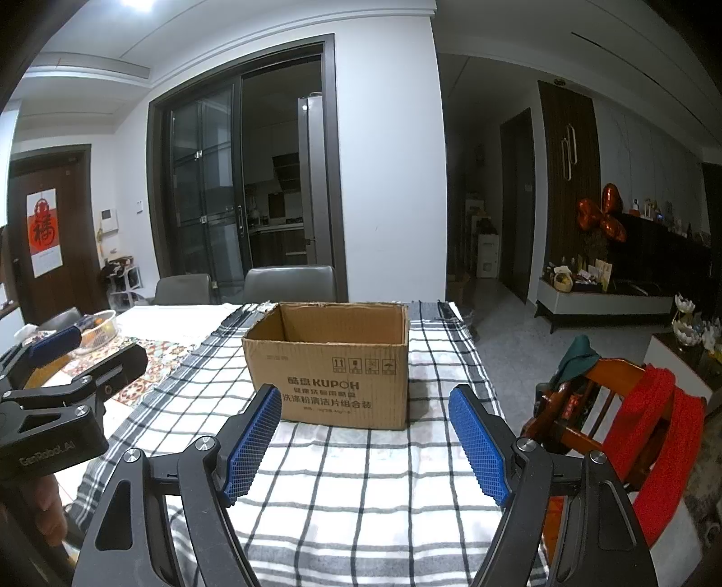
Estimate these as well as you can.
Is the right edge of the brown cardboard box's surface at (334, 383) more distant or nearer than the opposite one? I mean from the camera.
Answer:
nearer
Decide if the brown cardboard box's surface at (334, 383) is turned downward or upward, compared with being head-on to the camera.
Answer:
down
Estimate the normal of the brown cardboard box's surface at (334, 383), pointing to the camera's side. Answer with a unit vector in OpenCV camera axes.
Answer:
x=-0.15, y=0.33, z=-0.93
